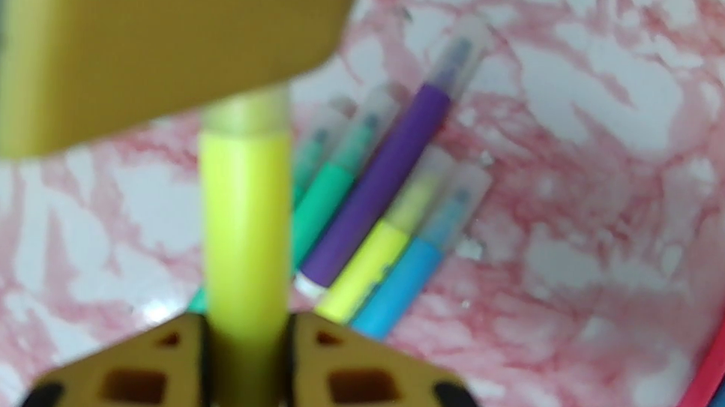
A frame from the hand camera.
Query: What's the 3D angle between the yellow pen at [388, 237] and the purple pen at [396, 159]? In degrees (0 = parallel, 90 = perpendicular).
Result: 2°.
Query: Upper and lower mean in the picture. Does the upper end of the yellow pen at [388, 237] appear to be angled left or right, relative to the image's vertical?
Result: Right.
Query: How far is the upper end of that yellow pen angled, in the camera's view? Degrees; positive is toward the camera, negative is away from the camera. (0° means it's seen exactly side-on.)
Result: 0
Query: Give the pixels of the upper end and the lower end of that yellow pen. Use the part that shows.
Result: [443, 150] and [329, 321]
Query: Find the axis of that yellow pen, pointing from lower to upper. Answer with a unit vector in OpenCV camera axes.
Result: [0.54, -0.84, 0.03]
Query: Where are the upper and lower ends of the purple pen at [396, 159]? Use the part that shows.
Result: [480, 19] and [301, 292]
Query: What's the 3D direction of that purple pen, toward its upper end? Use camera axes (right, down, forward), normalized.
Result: [0.56, -0.82, 0.04]
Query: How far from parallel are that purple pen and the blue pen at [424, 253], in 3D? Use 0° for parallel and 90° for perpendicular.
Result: 1°.
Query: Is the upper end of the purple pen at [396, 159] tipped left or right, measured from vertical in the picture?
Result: Right.
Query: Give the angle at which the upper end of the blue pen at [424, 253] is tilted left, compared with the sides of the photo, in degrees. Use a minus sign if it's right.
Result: -34
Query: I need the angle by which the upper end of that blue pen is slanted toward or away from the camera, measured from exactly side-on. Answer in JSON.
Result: {"direction": "away", "degrees": 1}
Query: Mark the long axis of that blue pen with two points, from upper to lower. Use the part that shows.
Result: [479, 166] and [364, 336]
